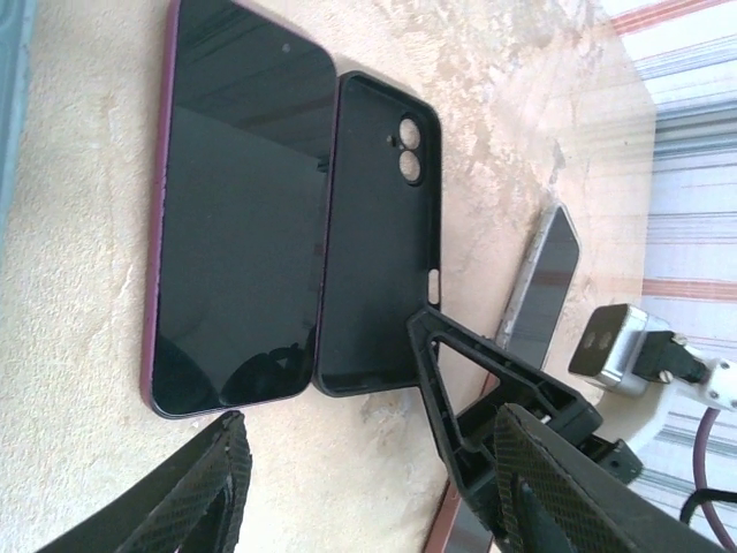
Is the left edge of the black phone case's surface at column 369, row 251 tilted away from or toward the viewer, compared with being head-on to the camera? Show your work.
Normal (right, down, forward): (0.73, 0.05, -0.68)
Result: Toward the viewer

